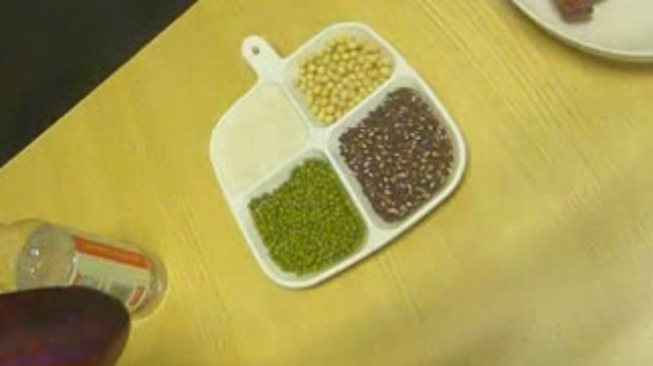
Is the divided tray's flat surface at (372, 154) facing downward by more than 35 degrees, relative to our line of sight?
no
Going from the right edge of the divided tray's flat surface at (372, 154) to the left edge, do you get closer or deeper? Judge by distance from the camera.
deeper
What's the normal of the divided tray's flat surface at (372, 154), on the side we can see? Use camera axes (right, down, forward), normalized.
x=-0.42, y=-0.25, z=-0.88
